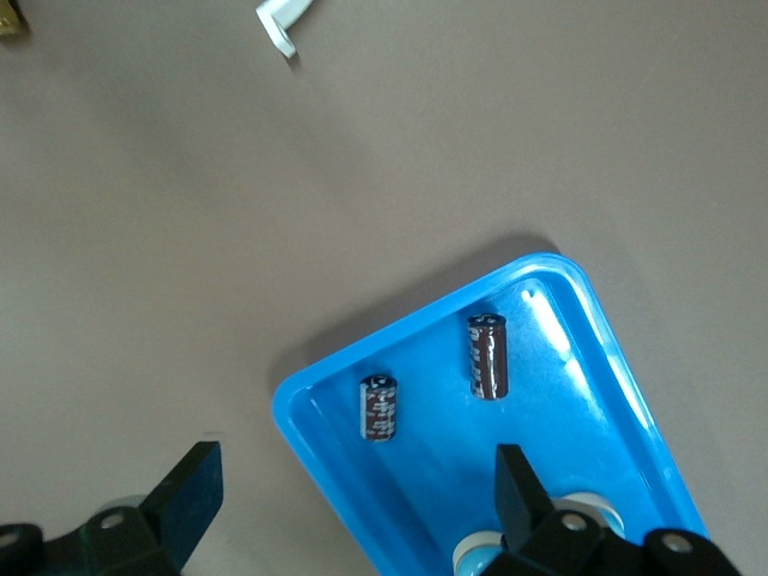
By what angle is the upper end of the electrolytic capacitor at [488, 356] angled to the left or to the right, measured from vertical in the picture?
Right by 1°

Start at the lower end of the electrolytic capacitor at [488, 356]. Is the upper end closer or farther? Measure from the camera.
Closer

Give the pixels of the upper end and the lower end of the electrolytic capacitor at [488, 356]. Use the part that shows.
[489, 313] and [488, 399]

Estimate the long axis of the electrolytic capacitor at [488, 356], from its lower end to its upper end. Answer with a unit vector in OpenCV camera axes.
(-0.05, -0.96, -0.26)

